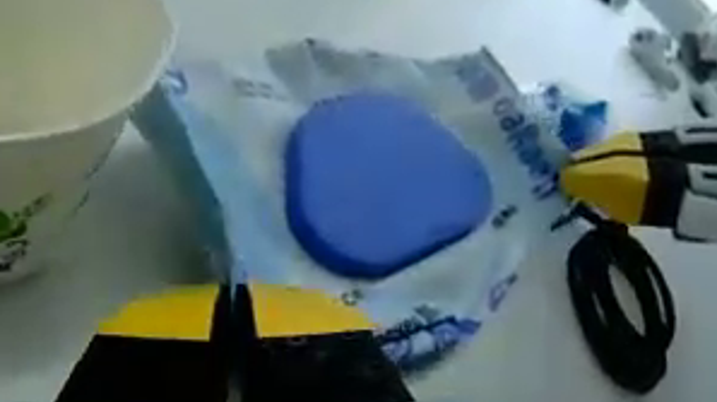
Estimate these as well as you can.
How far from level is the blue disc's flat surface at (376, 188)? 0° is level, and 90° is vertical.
4 degrees.
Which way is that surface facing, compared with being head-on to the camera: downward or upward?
Upward.
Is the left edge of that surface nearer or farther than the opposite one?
Nearer.
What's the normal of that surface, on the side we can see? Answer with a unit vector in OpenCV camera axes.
x=0.56, y=-0.46, z=-0.69
